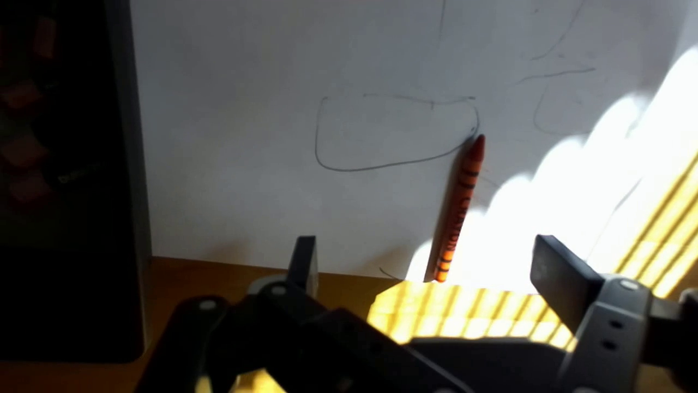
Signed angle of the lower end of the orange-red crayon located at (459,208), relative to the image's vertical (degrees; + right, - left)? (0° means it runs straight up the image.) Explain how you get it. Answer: Ends: lower (438,281); upper (480,134)
Result: -16
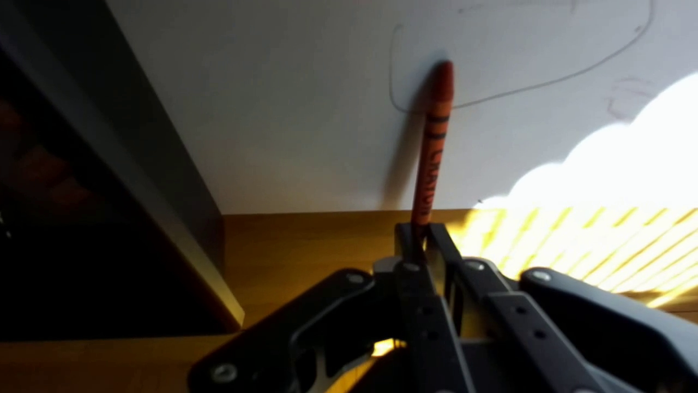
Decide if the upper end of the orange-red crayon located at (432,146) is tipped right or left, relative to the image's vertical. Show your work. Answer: Ends: upper (447,61); lower (418,226)
Result: Right.
